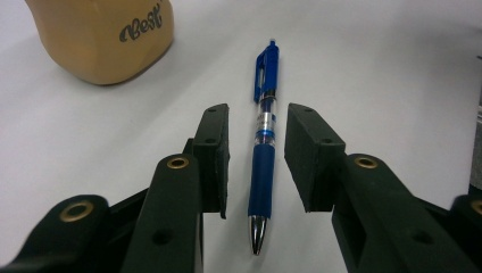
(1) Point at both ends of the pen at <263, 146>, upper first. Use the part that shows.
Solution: <268, 40> and <257, 254>
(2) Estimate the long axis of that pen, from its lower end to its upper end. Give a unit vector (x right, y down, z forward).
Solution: [0.09, -0.84, 0.53]
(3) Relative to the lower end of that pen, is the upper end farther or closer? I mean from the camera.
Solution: farther
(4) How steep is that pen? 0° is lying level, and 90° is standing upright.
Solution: 0°
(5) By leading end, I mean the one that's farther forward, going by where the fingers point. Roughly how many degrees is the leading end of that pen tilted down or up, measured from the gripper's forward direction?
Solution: 40° up
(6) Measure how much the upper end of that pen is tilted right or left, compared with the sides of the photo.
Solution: 3° right
